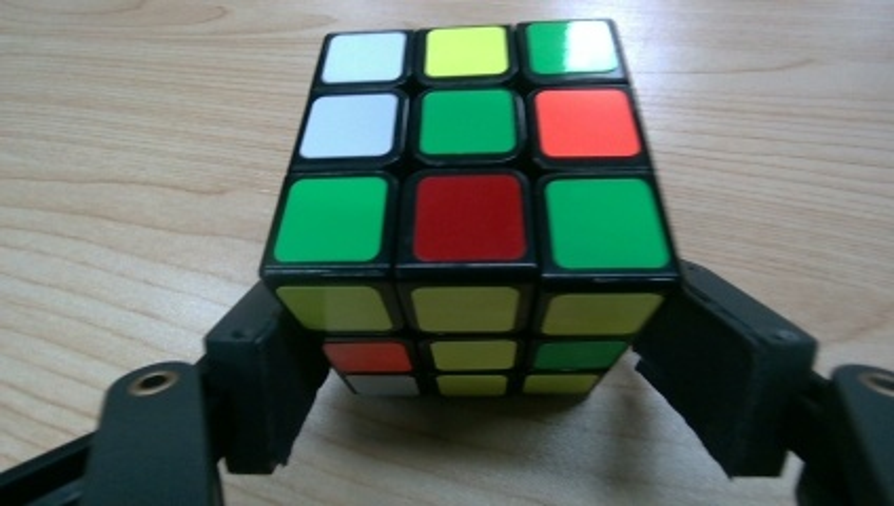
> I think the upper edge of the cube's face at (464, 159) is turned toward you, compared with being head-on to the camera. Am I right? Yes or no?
no
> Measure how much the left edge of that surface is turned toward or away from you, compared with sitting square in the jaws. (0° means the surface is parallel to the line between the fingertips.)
away by 4°
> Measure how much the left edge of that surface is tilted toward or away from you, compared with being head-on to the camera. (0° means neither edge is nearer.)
away by 2°
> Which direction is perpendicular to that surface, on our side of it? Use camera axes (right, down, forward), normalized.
[-0.06, -0.49, -0.87]
